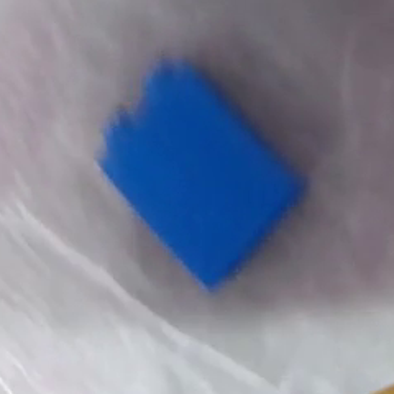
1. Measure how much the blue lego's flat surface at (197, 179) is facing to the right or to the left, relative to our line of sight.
to the left by 20°
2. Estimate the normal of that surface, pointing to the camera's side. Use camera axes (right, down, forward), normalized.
x=-0.33, y=0.08, z=-0.94
